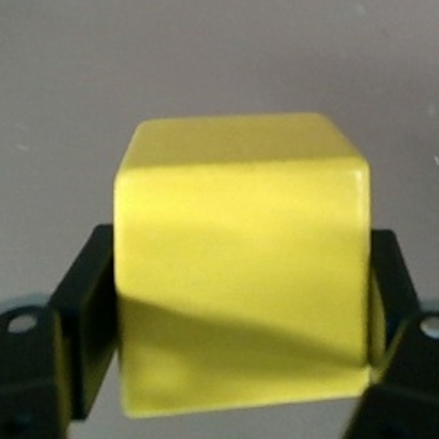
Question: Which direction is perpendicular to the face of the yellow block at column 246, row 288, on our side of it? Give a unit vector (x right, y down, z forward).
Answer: [-0.01, 0.29, -0.96]

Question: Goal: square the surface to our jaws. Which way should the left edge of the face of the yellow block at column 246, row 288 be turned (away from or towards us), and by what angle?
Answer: Turn it 5 degrees away from us.

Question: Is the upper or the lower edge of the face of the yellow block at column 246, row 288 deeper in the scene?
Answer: The lower edge.

